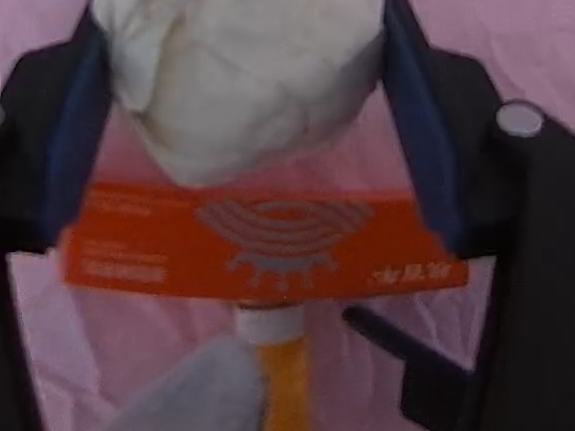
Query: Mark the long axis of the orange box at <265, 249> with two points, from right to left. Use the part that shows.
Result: <467, 242> and <63, 228>
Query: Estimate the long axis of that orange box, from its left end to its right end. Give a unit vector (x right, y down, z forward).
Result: x=0.99, y=0.04, z=0.16
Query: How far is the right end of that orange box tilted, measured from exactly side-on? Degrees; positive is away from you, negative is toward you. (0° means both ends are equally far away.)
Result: 8
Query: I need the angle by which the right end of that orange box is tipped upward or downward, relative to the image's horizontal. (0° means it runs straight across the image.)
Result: down by 2 deg
